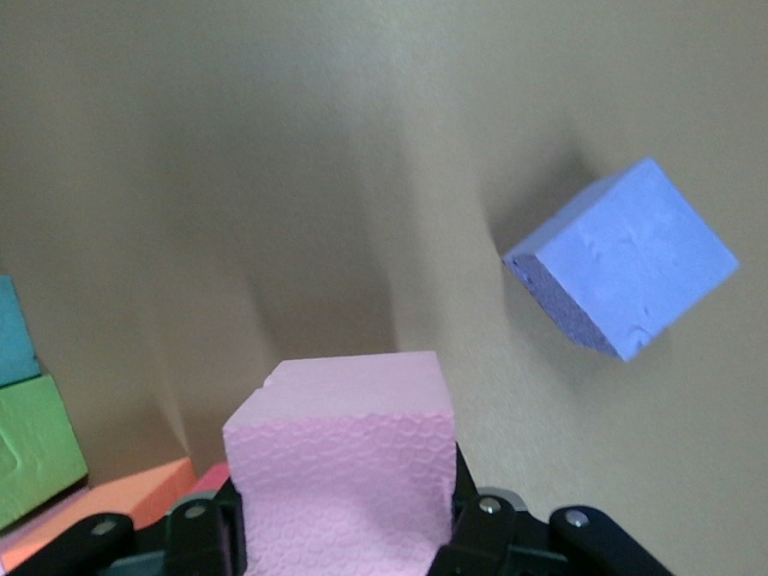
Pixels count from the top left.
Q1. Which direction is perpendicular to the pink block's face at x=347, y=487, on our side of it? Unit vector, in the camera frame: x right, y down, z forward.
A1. [-0.01, 0.13, -0.99]

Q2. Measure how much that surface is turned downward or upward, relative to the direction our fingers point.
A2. downward by 1 deg

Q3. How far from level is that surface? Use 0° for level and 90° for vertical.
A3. 7 deg

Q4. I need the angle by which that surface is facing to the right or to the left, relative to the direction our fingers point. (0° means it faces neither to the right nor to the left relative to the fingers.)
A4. to the left by 1 deg

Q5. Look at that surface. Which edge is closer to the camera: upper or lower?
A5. the upper edge

